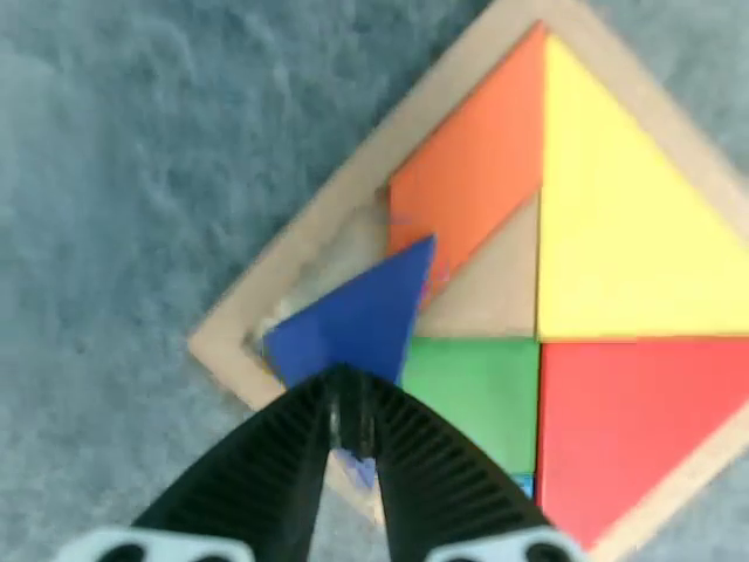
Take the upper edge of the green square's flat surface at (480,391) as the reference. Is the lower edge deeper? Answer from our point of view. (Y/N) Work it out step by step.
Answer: Normal (right, down, forward): (0.00, 0.15, -0.99)
Result: Y
